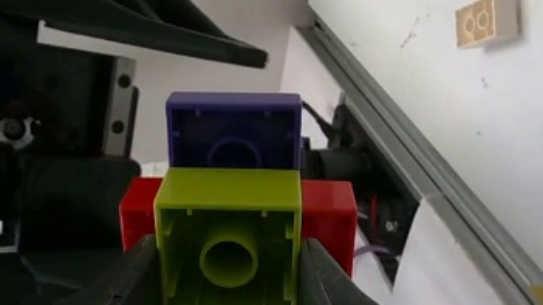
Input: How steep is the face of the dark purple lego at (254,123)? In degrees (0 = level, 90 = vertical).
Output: 70 deg.
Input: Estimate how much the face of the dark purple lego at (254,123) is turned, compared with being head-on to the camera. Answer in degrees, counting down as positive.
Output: 18
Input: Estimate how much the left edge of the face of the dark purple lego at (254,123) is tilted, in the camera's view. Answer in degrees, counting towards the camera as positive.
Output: -4
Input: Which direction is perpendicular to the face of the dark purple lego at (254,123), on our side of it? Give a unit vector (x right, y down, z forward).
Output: [-0.04, 0.35, -0.94]
